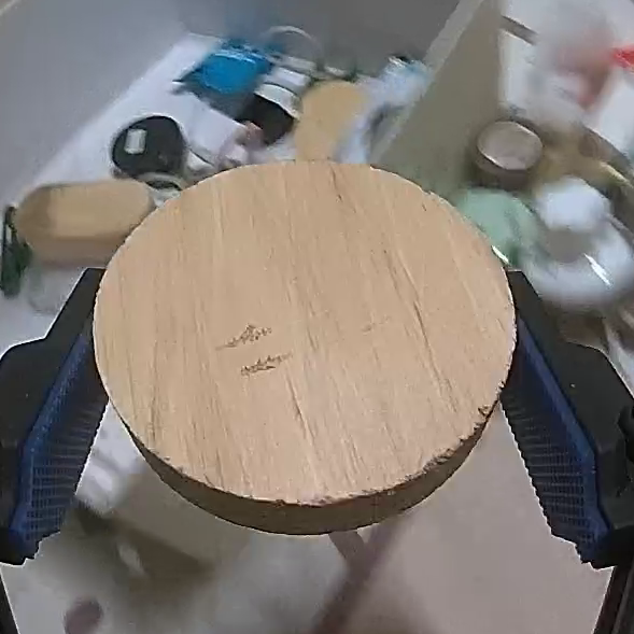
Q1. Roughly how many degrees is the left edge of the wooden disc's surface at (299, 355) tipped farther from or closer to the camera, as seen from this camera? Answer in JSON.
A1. {"direction": "farther", "degrees": 2}

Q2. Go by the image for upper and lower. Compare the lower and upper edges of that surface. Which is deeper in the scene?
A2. upper

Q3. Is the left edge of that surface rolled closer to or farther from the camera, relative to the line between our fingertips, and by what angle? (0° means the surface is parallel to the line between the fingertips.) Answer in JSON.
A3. {"direction": "farther", "degrees": 1}

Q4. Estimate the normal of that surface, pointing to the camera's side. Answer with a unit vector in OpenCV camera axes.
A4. [-0.01, -0.49, -0.87]

